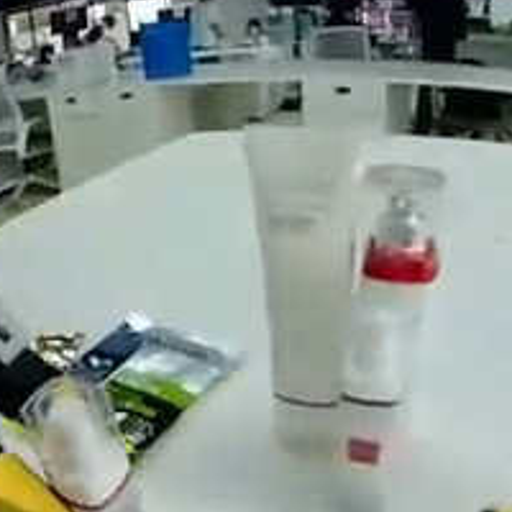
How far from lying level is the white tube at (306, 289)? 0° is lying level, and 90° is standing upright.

86 degrees.

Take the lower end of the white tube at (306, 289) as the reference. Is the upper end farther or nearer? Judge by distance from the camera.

Nearer.

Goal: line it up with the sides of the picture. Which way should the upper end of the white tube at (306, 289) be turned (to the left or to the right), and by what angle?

Turn it 1 degree to the right.

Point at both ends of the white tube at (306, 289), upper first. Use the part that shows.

(300, 124) and (305, 454)

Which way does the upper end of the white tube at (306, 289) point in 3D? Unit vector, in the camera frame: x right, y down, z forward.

x=-0.05, y=-0.94, z=-0.34

